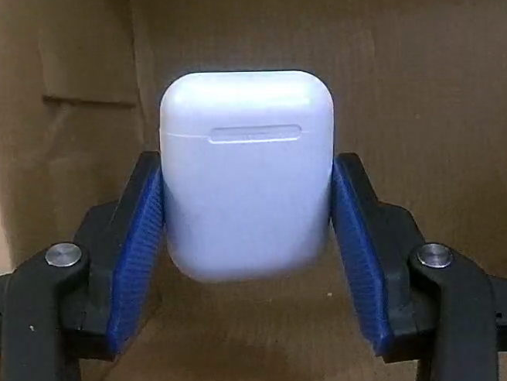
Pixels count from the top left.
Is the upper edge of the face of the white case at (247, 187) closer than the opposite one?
Yes

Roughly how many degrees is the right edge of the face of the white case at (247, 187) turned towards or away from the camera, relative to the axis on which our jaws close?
Away by 4 degrees

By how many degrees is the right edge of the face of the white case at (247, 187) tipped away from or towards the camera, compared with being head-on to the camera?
Away by 4 degrees

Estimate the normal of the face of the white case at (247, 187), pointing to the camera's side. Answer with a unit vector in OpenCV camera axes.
x=0.09, y=0.31, z=-0.95

